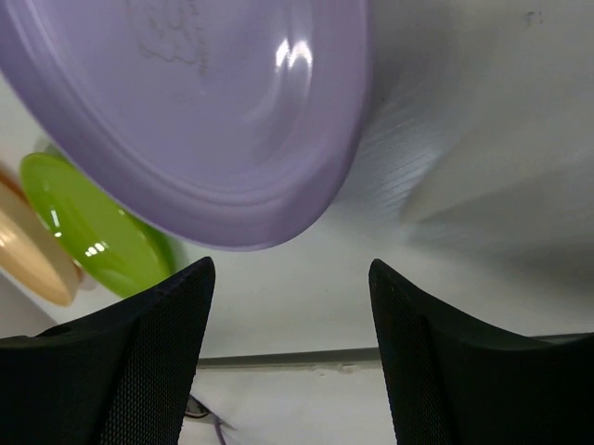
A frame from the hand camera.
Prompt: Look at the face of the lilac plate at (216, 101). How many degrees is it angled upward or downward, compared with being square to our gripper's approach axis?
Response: 11 deg upward.

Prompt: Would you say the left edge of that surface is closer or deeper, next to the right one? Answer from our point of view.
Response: Deeper.

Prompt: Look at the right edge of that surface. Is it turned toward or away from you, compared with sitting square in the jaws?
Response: Toward me.

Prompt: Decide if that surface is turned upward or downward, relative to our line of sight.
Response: Downward.

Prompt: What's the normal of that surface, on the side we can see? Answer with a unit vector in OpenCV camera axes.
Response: x=-0.49, y=0.56, z=-0.67

